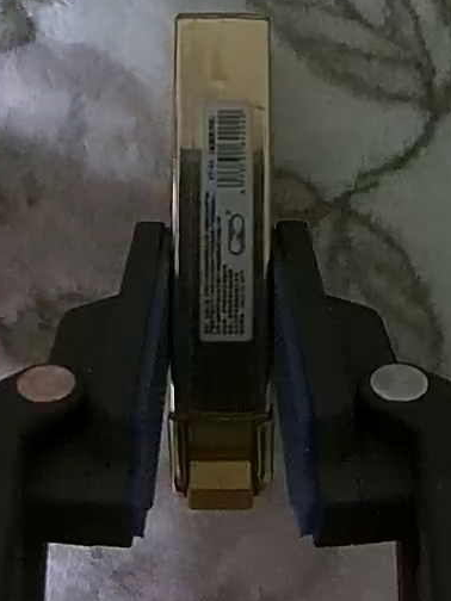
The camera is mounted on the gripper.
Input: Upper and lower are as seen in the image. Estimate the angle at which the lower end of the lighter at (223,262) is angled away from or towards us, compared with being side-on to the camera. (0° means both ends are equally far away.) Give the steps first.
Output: Ends: lower (221,508); upper (224,14)
Axis, upper to lower (right, down, forward): x=-0.01, y=0.98, z=0.20
Result: Away from us by 10 deg
